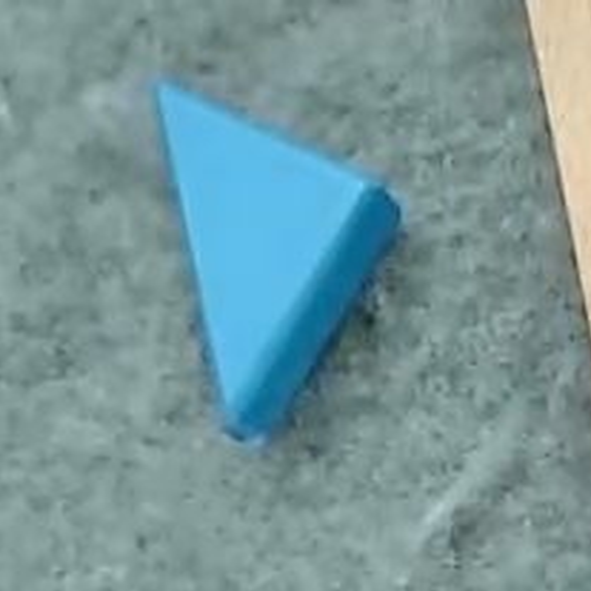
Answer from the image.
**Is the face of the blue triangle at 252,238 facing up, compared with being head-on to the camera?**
Yes

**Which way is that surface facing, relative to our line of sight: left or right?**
Left

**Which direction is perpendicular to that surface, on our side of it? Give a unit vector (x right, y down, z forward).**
[-0.45, -0.40, -0.80]

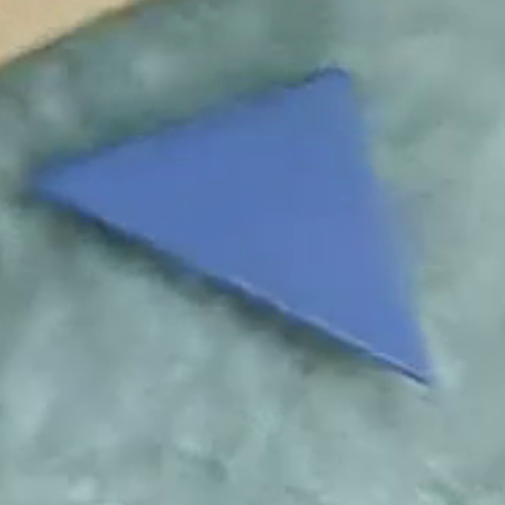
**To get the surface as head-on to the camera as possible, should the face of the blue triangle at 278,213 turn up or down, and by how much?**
Turn it 2° down

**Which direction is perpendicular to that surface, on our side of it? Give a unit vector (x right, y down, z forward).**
[0.22, 0.00, -0.98]

